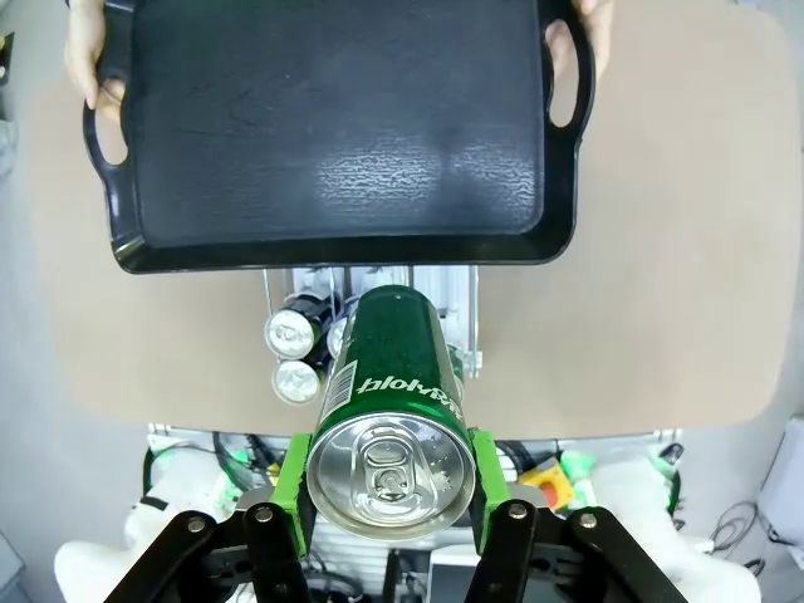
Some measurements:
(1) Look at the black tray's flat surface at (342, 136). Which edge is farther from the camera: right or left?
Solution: Left
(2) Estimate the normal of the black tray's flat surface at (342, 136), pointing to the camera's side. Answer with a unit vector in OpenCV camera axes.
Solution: (-0.10, 0.32, -0.94)
